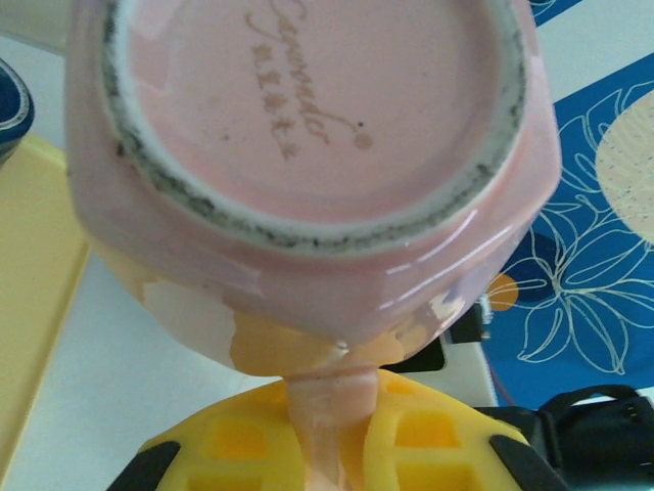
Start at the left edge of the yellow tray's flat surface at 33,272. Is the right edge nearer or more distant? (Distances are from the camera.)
More distant
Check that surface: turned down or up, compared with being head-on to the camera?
Up
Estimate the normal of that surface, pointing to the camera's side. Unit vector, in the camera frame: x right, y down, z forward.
[0.79, -0.38, -0.47]
